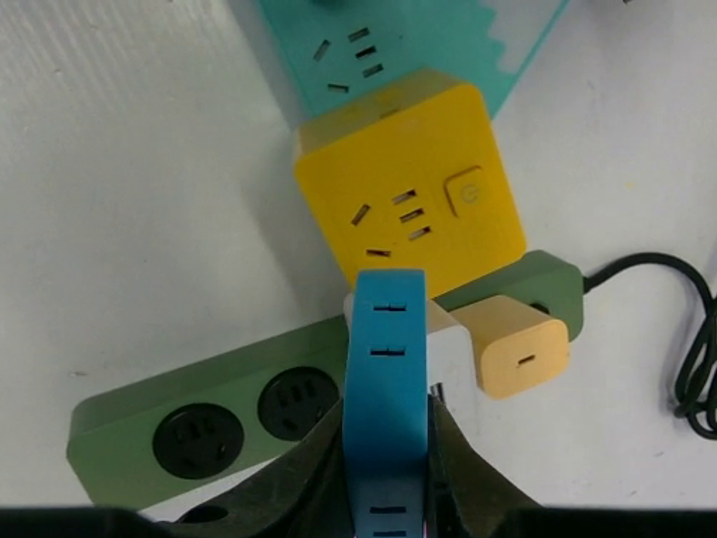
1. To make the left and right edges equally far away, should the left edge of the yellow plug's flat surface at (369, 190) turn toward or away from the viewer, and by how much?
turn it 6° away from the viewer
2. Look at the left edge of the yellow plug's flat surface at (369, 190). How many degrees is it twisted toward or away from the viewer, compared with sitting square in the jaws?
10° toward
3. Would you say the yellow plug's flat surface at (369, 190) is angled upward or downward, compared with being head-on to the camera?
down
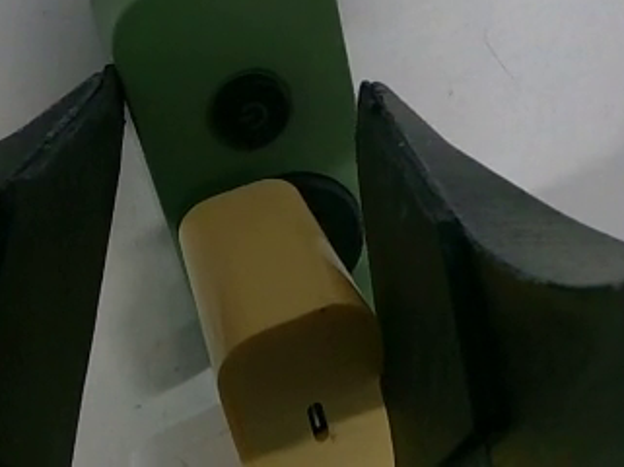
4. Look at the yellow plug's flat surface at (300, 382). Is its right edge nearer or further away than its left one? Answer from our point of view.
further away
